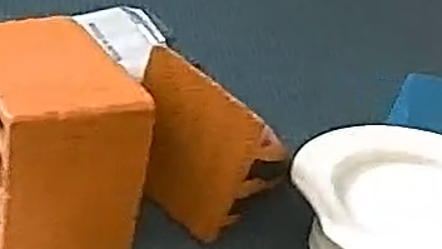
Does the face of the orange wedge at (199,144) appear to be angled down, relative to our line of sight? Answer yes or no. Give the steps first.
Normal (right, down, forward): [-0.49, 0.42, -0.76]
Result: yes
